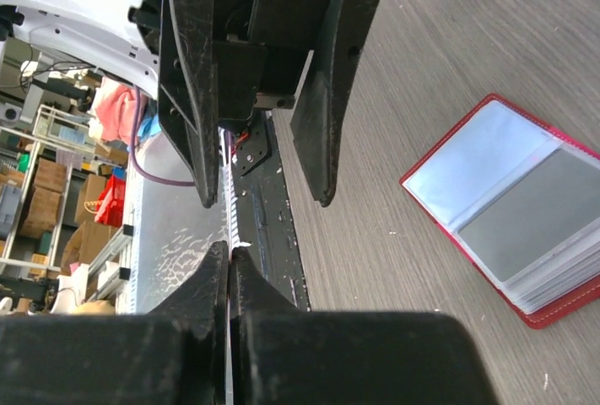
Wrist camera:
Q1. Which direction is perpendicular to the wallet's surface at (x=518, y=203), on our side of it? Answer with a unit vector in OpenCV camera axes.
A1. x=-0.72, y=-0.35, z=-0.60

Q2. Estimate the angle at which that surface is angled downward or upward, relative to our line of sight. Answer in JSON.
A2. {"direction": "up", "degrees": 22}

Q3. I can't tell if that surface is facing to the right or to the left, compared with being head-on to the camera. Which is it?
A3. Left.

